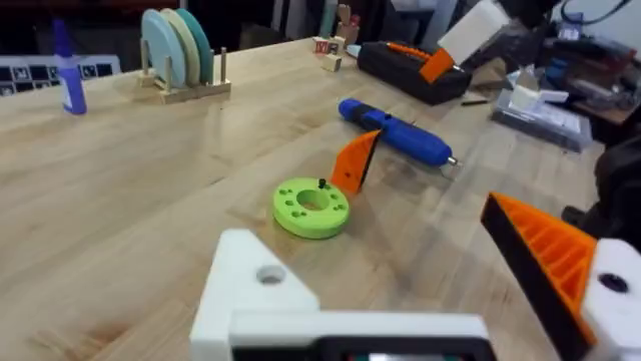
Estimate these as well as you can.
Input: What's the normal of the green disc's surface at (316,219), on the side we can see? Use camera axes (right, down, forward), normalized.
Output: (0.20, -0.79, -0.58)
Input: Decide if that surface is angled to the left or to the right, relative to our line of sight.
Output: right
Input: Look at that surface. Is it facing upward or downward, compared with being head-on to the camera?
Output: up
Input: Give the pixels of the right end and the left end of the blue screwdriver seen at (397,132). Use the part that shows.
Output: (456,164) and (340,102)
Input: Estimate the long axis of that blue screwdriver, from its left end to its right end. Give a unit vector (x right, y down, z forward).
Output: (0.72, 0.50, -0.47)
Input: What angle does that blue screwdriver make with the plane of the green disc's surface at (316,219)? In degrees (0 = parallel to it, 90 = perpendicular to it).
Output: 1°
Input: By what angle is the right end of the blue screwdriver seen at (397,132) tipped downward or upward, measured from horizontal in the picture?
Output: down by 28°
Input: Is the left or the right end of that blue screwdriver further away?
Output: left
